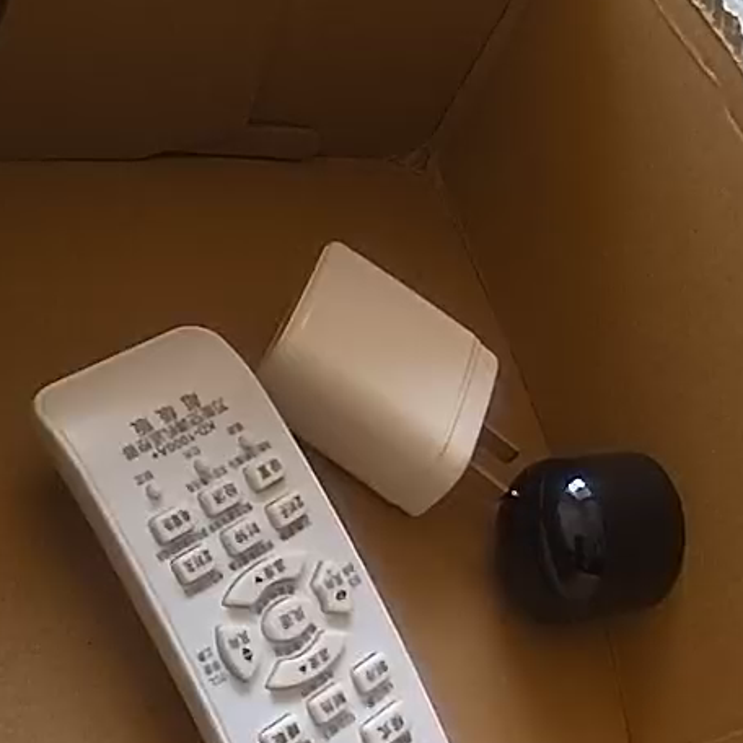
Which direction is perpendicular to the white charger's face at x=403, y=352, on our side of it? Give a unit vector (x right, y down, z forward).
x=0.42, y=-0.53, z=-0.74
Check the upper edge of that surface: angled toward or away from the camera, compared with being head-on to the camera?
Away from the camera.
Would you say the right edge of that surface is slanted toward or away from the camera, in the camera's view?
Away from the camera.
